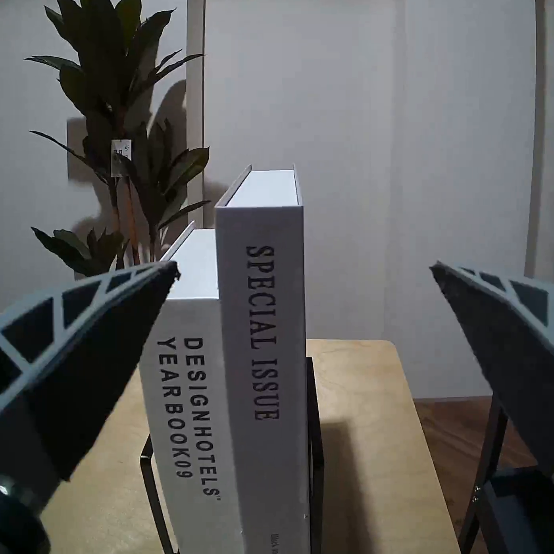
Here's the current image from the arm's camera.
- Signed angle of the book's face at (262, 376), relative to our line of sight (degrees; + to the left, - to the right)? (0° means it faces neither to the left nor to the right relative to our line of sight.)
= 4
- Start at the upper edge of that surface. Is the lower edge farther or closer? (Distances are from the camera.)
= farther
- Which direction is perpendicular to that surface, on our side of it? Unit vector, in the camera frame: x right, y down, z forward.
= [-0.03, 0.39, -0.92]
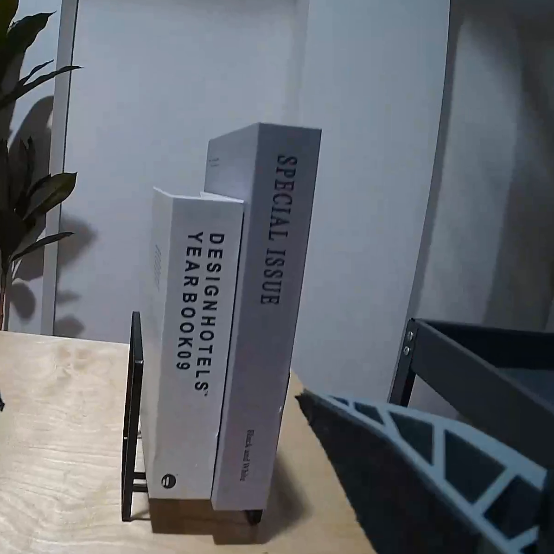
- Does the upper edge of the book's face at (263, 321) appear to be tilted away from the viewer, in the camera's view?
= no
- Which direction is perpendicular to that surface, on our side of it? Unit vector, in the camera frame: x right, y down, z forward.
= [0.31, 0.23, -0.92]
